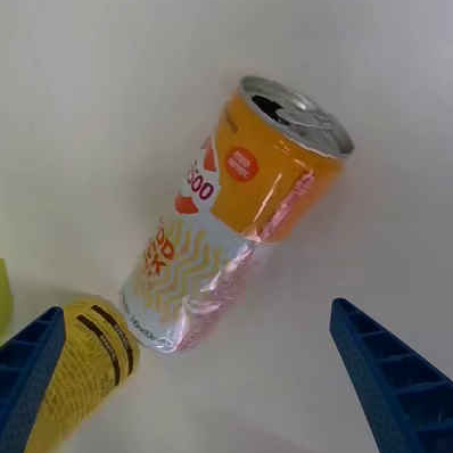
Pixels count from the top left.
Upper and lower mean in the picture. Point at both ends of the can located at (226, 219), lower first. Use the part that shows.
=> (140, 340) and (311, 100)
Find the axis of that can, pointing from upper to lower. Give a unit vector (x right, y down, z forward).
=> x=-0.50, y=0.69, z=0.52
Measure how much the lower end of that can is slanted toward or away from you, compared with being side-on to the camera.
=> away from me by 34°
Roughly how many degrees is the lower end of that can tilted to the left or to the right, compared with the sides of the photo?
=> to the left by 35°
